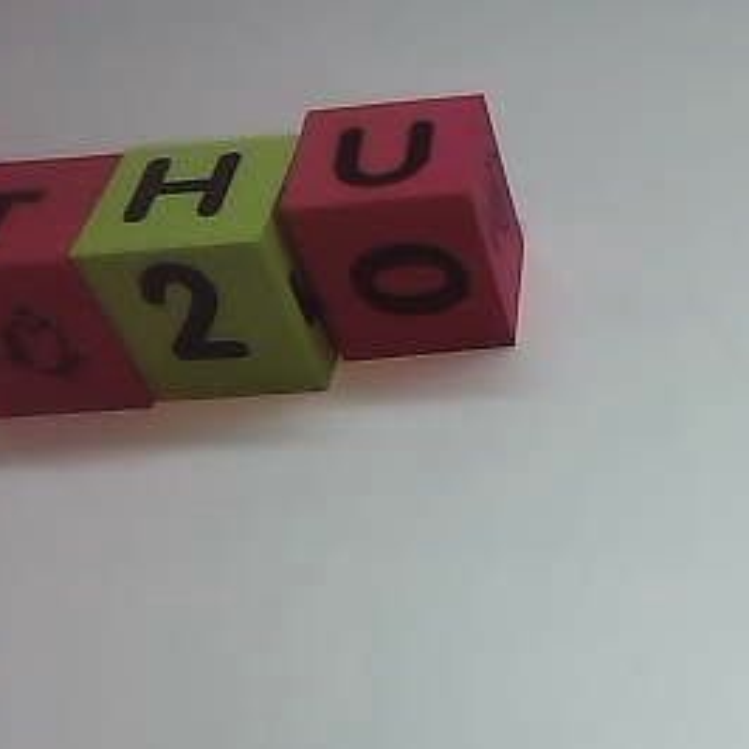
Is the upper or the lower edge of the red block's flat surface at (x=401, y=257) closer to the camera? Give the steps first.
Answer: Normal (right, down, forward): [-0.14, 0.64, -0.75]
Result: upper
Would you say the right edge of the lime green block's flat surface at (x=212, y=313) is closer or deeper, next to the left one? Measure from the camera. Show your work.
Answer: Normal (right, down, forward): [-0.15, 0.64, -0.75]
Result: closer
